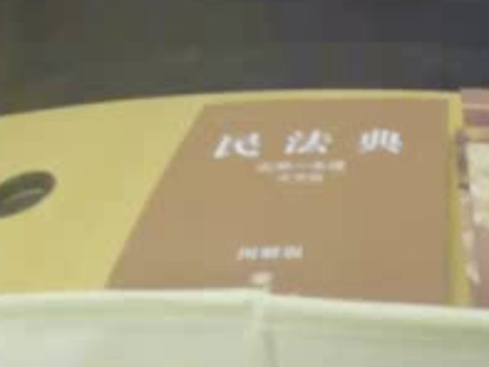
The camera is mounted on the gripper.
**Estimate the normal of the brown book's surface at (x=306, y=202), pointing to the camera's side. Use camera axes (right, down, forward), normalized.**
[-0.12, -0.84, -0.52]

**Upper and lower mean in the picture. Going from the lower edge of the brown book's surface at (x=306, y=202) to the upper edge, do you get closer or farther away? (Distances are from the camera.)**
farther away

